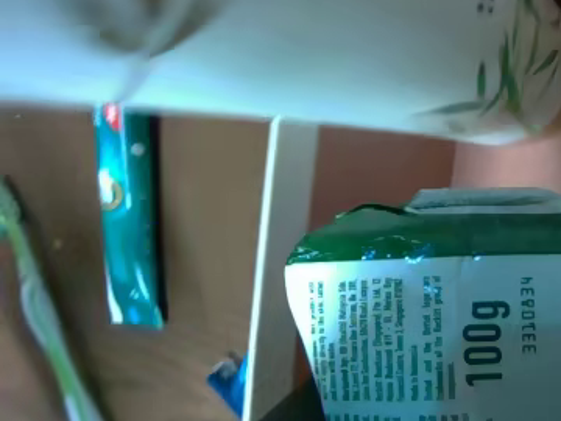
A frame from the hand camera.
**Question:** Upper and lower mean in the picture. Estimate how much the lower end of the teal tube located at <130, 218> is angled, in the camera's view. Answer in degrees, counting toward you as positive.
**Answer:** -11

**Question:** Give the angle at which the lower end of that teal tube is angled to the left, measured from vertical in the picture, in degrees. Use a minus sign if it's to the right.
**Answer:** -5

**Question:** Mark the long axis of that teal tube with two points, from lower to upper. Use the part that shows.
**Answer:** <140, 331> and <120, 104>

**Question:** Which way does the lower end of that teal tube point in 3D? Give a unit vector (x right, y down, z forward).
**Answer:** x=0.03, y=0.98, z=0.18

